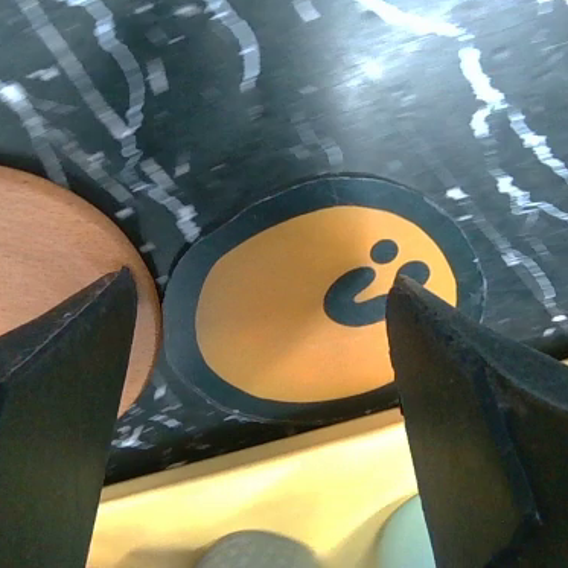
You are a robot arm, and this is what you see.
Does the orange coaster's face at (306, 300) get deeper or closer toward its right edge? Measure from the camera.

deeper

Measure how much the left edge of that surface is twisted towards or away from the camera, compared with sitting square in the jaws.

towards by 8 deg

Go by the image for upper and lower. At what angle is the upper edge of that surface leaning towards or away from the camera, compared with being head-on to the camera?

towards by 35 deg

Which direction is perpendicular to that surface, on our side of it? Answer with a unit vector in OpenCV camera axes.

x=0.15, y=0.54, z=-0.83

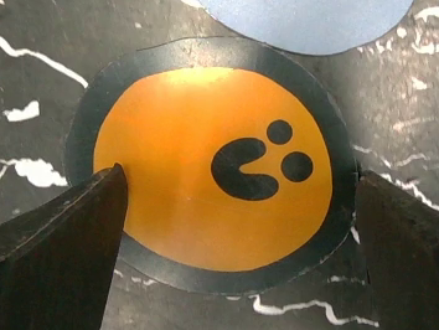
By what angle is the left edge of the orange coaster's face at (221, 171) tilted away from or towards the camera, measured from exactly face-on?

away by 4 deg

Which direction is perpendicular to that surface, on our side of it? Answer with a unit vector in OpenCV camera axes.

x=-0.08, y=0.27, z=-0.96

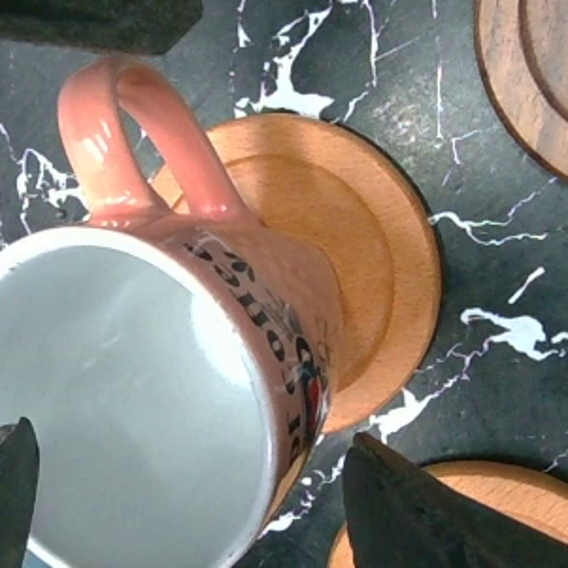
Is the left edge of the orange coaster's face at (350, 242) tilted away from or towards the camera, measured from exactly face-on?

away

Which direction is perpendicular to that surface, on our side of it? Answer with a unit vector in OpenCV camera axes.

x=-0.33, y=0.19, z=-0.93

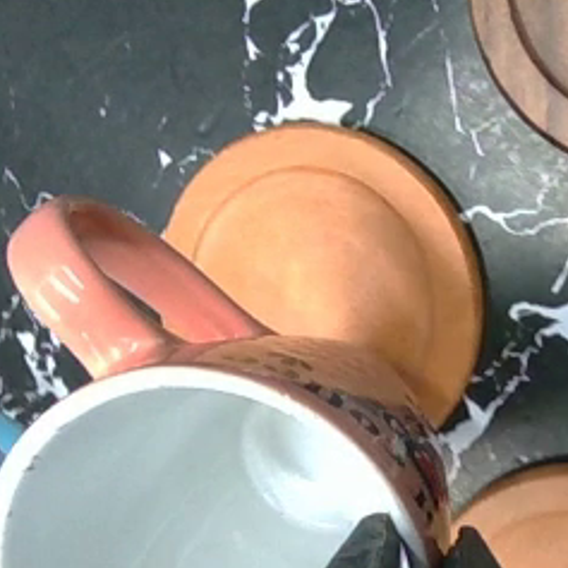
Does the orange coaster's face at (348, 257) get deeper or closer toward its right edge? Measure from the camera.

closer

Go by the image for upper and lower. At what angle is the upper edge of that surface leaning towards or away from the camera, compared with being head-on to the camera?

towards by 7 deg

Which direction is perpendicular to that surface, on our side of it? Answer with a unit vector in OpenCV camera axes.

x=-0.47, y=0.14, z=-0.87

